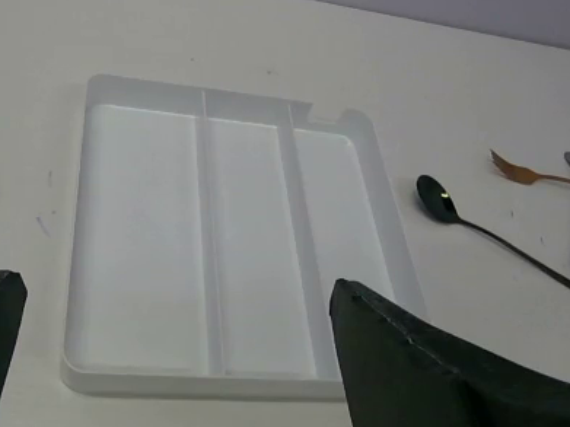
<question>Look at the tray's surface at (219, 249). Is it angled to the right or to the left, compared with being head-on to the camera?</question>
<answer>To the right</answer>
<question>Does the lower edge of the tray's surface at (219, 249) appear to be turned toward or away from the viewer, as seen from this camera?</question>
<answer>Toward the viewer</answer>
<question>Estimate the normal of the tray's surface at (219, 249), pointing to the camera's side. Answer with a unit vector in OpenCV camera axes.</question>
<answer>[0.34, -0.56, -0.75]</answer>
